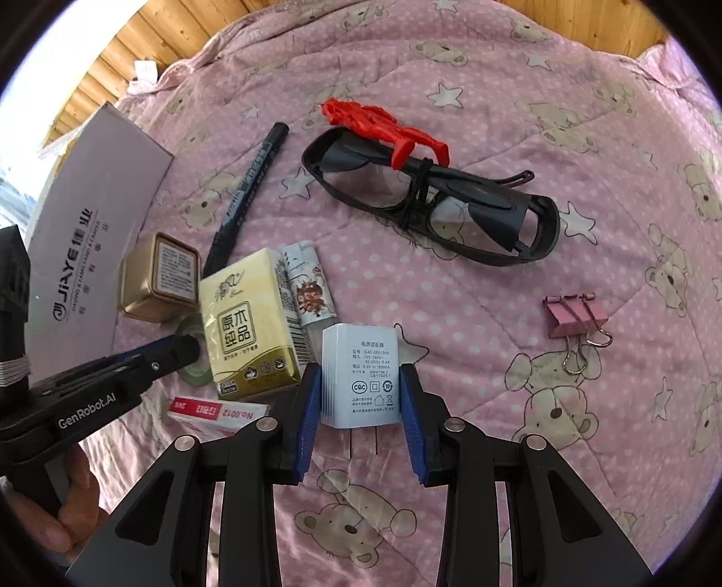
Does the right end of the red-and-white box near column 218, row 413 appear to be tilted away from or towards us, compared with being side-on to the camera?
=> Towards us
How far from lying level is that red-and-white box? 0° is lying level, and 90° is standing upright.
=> 0°
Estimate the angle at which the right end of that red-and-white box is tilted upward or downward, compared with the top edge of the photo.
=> Downward by 6°
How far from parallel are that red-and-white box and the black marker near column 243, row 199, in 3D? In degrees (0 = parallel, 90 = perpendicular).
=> 66°
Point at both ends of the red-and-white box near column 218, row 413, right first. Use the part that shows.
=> column 269, row 417 and column 168, row 406
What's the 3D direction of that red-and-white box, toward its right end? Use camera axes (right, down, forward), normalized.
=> [0.96, -0.16, -0.22]
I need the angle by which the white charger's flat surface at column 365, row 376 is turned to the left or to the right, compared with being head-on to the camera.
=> To the right by 25°
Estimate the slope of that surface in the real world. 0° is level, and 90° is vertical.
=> 39°
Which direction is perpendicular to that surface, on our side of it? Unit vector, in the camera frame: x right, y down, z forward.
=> [0.40, -0.31, -0.86]
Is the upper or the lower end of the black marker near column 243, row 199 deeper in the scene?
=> The upper end
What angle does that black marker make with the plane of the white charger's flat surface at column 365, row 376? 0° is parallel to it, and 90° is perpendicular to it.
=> 16°
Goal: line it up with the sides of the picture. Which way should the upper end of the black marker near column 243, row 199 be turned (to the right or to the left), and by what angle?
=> Turn it to the left by 26°
